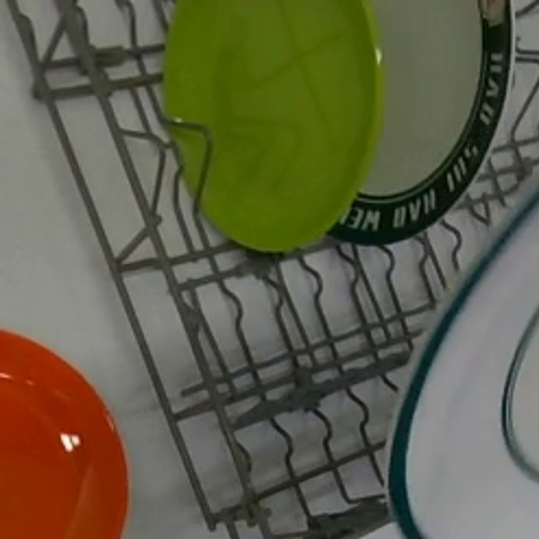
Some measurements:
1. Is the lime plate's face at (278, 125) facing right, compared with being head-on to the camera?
No
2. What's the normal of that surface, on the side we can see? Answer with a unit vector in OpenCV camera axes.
[-0.68, 0.12, -0.73]
